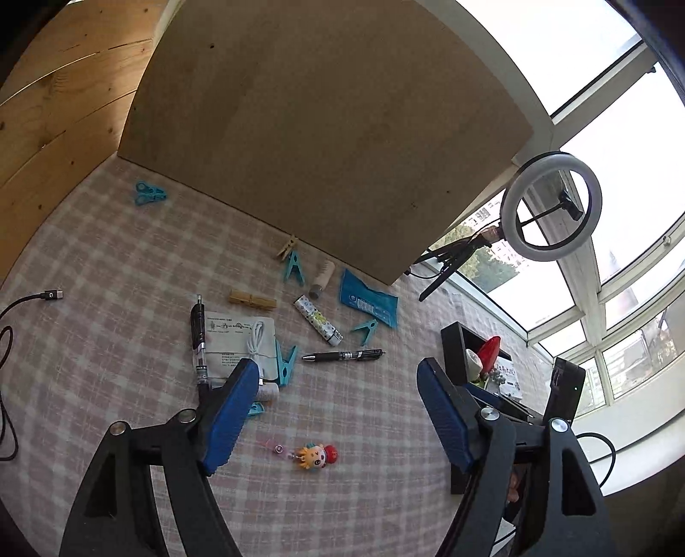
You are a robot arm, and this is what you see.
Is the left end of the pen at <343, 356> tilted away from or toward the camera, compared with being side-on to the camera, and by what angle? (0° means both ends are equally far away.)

40° toward

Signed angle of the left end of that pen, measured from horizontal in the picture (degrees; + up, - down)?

-3

